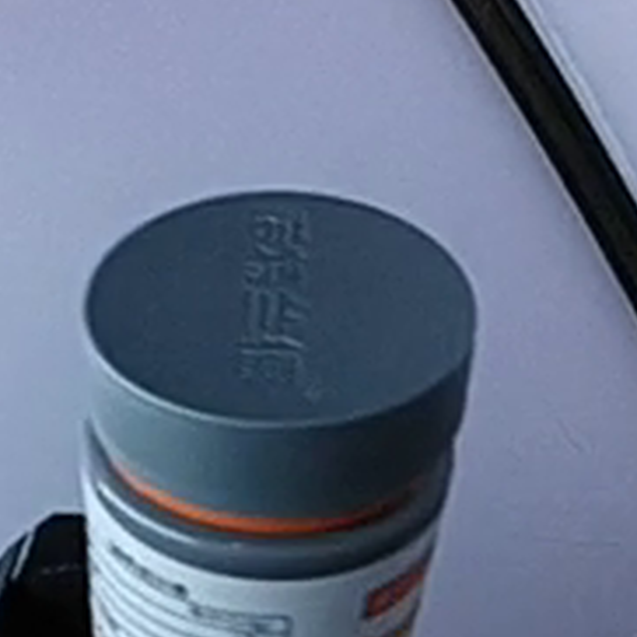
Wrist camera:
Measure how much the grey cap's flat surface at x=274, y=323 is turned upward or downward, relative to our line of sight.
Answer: upward by 50 deg
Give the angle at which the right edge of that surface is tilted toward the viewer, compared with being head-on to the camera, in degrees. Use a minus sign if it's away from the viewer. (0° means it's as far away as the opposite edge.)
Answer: -5
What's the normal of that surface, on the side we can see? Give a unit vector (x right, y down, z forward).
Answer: x=0.09, y=-0.77, z=-0.63
